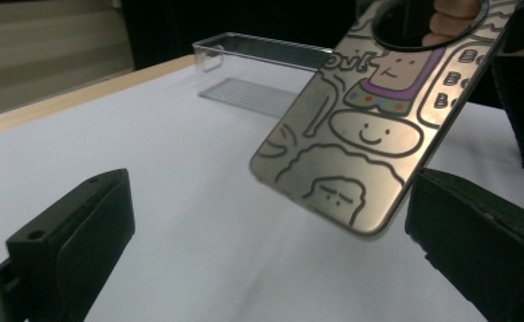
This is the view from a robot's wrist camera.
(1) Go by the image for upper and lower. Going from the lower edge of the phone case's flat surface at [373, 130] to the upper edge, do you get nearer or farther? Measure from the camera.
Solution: Farther
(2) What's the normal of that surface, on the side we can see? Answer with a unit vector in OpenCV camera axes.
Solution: x=-0.36, y=-0.50, z=-0.78
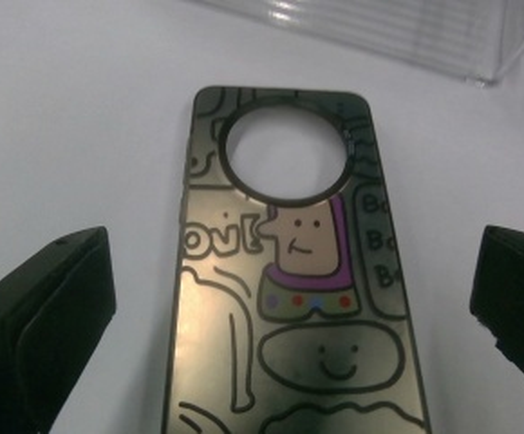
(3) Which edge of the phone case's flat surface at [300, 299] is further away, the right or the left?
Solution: Right
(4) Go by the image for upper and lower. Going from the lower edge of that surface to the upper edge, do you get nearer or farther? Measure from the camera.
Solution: Farther
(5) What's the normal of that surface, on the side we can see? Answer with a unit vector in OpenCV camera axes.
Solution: x=0.08, y=-0.48, z=-0.87
